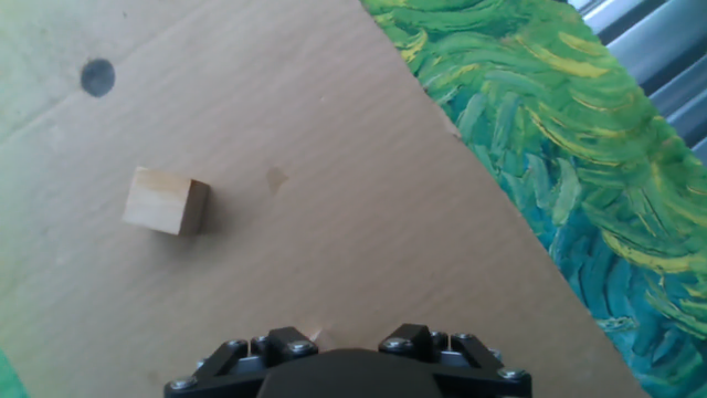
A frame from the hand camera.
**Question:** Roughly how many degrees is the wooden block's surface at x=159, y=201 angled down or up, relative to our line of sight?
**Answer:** up by 5°

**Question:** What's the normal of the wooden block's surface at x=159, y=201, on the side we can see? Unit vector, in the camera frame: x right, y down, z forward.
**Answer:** x=-0.05, y=-0.09, z=-0.99

